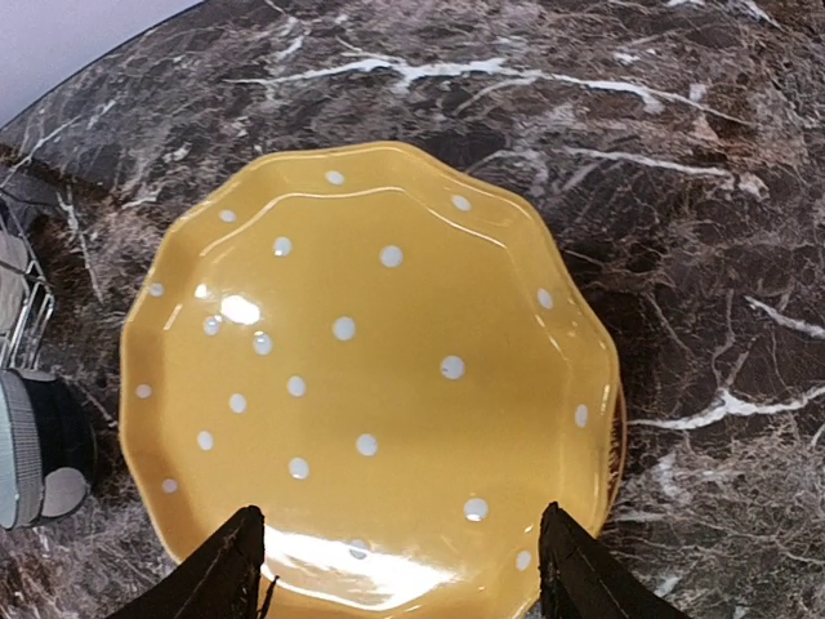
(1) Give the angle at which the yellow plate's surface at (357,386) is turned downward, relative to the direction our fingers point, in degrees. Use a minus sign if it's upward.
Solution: -27
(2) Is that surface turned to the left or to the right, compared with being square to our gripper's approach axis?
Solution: left
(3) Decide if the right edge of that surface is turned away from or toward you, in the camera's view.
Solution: toward
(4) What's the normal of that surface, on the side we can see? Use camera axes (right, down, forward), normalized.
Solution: (-0.19, -0.03, -0.98)
